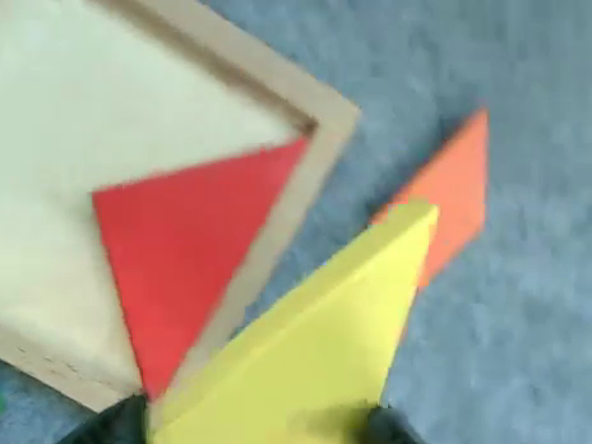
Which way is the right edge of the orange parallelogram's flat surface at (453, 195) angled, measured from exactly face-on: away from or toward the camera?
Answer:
Away from the camera.
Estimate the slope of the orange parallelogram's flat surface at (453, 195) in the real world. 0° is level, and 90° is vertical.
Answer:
1 degree.
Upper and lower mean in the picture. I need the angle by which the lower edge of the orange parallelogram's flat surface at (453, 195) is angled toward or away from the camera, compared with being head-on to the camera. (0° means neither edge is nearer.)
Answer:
4 degrees toward the camera.
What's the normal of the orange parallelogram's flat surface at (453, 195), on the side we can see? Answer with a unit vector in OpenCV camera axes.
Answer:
[0.24, -0.04, -0.97]
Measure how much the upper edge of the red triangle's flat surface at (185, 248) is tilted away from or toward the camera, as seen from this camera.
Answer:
0 degrees.
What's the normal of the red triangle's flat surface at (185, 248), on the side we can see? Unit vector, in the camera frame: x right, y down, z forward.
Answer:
[0.24, -0.05, -0.97]
